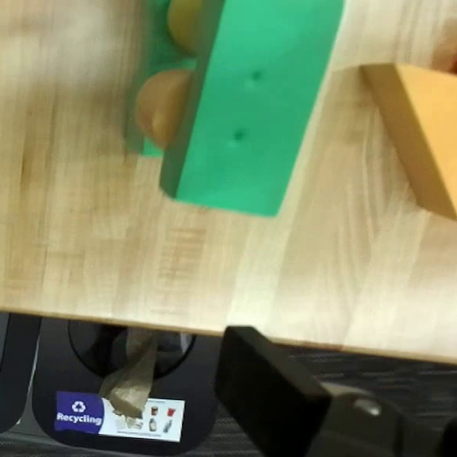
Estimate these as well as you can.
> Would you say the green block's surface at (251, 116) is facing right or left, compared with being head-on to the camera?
right
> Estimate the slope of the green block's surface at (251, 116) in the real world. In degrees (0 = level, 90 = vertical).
1°
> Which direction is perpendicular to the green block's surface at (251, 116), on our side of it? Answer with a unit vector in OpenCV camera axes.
x=0.23, y=0.24, z=-0.94
